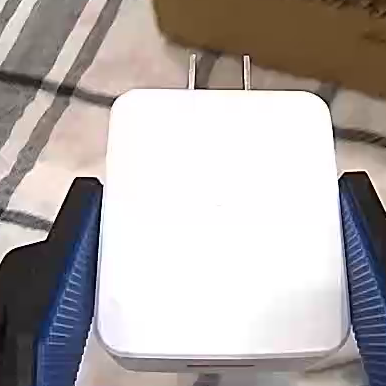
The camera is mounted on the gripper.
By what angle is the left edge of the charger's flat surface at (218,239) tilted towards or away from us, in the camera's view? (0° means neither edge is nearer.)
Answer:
0 degrees
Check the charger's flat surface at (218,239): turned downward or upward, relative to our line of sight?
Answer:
upward
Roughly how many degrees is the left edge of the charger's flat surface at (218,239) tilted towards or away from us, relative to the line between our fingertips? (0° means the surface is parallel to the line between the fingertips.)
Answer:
0 degrees
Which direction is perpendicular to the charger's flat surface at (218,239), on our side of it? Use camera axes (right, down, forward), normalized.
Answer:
(-0.03, -0.33, -0.94)
